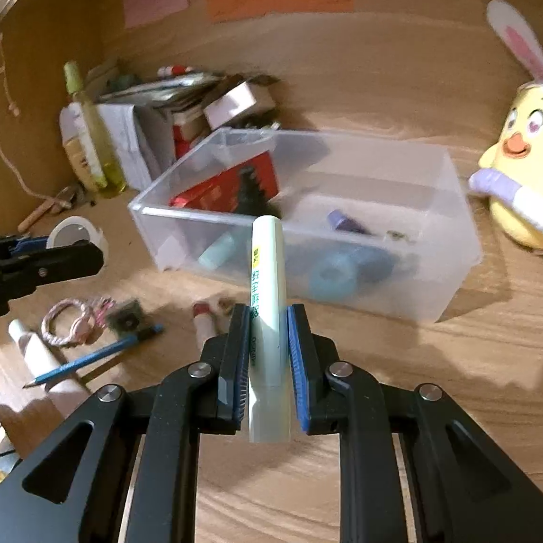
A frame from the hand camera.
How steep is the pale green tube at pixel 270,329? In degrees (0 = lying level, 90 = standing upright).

11°

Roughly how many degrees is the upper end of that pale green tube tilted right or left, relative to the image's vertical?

1° left

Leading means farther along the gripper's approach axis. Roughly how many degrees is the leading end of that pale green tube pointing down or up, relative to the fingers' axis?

38° up

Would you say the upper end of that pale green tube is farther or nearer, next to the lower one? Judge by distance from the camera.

farther

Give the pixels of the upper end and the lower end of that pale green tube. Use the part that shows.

267,215 and 272,442

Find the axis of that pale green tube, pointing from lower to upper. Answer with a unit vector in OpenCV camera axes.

(-0.02, -0.85, 0.52)

